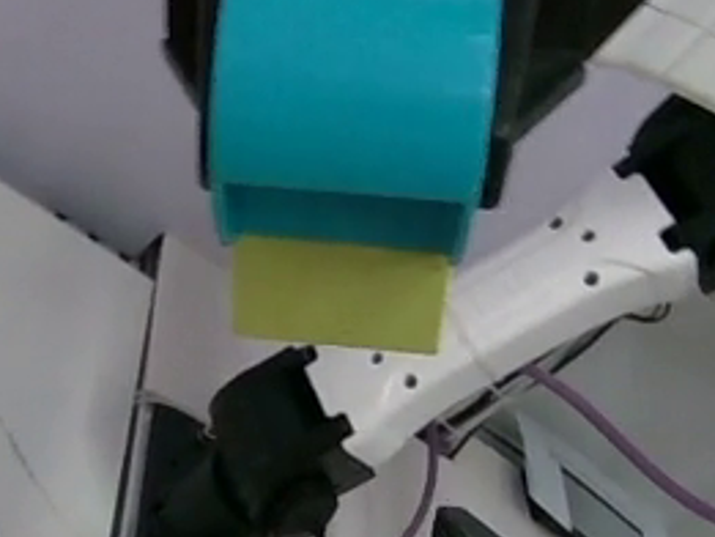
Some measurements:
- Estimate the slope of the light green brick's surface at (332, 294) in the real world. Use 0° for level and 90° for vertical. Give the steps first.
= Normal (right, down, forward): [-0.02, 0.64, -0.77]
Up: [0.68, -0.63, -0.39]
Result: 83°.
